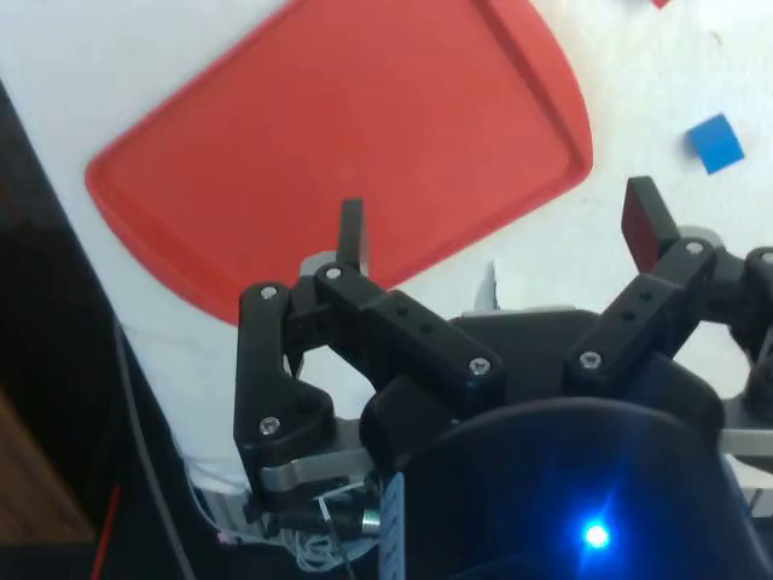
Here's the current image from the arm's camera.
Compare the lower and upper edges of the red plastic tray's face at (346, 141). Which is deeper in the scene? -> the lower edge
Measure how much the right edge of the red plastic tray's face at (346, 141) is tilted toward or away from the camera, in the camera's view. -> toward the camera by 2°
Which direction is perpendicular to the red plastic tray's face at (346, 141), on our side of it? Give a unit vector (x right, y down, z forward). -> x=0.01, y=0.69, z=-0.72
